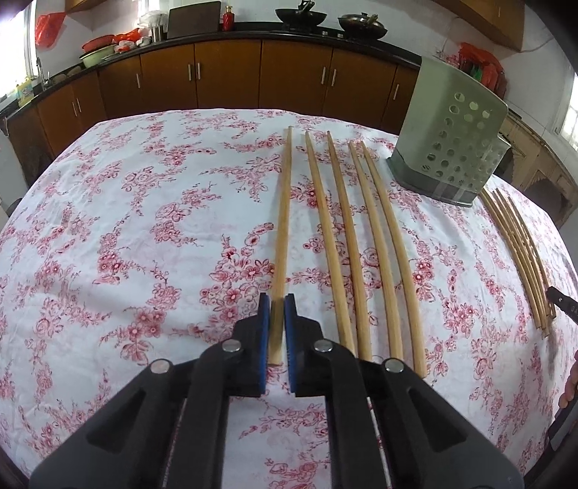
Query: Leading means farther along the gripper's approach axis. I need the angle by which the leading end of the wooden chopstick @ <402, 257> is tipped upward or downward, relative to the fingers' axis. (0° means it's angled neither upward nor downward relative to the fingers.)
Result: up by 38°
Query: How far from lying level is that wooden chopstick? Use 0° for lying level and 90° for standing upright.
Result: 0°
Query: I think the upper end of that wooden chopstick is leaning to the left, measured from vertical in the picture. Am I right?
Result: yes
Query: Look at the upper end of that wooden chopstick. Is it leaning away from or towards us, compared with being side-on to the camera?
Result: away
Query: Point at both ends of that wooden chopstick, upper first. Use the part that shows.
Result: <361, 142> and <421, 378>
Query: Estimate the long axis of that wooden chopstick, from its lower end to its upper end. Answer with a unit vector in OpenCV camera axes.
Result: (0.05, -0.79, 0.61)
